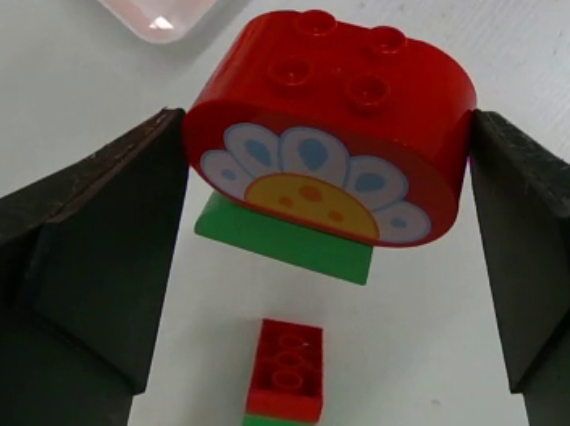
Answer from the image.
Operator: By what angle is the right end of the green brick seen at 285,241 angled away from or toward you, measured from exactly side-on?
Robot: Toward me by 2 degrees
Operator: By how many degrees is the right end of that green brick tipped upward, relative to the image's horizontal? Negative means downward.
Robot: -18
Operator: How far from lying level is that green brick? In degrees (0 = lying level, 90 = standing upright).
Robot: 6 degrees
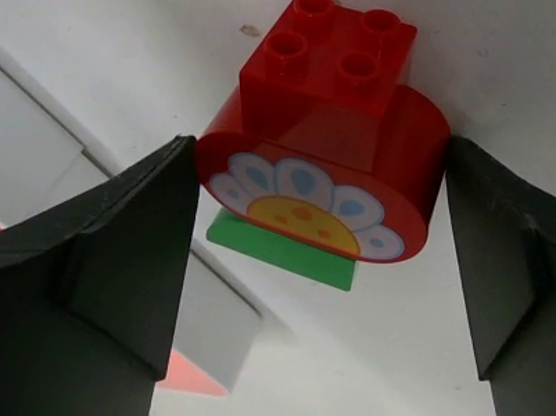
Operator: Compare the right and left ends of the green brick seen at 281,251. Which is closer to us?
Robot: The right end
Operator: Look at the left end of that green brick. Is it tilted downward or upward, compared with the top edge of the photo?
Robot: Upward
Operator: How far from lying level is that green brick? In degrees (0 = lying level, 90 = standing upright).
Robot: 0 degrees
